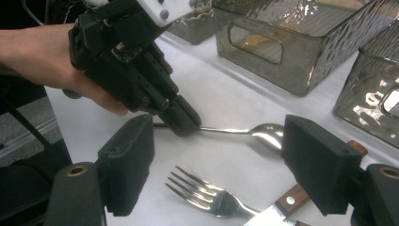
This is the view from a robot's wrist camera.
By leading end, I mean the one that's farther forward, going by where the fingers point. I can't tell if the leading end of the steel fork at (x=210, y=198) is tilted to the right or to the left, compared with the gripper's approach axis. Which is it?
Left.

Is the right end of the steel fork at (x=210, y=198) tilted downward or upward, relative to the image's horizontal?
Down.

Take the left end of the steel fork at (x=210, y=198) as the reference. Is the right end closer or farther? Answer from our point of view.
Closer.

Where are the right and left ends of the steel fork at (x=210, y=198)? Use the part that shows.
(x=257, y=218) and (x=167, y=179)

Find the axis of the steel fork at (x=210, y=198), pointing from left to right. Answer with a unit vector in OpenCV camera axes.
(0.88, 0.23, -0.41)

